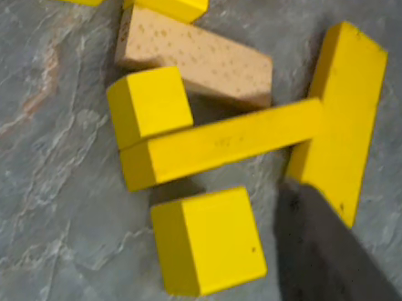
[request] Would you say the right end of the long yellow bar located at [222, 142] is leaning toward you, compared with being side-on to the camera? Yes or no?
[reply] No.
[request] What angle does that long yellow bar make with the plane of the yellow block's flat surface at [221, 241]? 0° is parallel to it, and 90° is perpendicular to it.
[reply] 0°.
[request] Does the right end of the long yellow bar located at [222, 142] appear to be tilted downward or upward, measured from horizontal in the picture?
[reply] Upward.
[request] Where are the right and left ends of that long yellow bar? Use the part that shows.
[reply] [324, 111] and [122, 172]
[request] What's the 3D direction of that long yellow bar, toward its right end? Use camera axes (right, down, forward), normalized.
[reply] x=0.83, y=-0.24, z=0.51
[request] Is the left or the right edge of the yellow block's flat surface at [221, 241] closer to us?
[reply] The left edge.
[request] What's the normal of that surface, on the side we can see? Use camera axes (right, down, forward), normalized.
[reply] x=0.49, y=-0.15, z=-0.86
